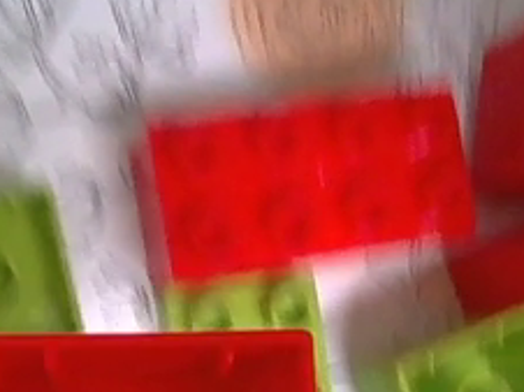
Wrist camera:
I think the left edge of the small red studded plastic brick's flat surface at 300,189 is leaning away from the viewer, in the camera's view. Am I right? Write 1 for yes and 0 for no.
0
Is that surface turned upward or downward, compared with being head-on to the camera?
Up
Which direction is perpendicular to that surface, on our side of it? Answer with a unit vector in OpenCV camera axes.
[0.33, -0.19, -0.93]
